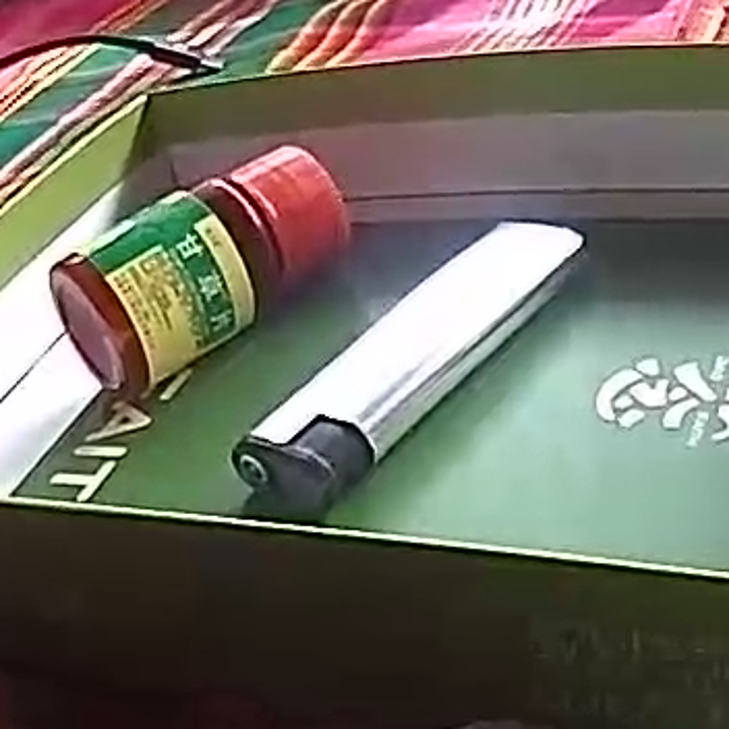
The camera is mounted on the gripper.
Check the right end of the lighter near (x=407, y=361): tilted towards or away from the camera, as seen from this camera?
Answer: away
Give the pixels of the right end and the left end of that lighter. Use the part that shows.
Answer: (x=567, y=219) and (x=253, y=508)
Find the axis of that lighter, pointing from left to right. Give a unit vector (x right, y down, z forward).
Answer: x=0.62, y=-0.56, z=0.55
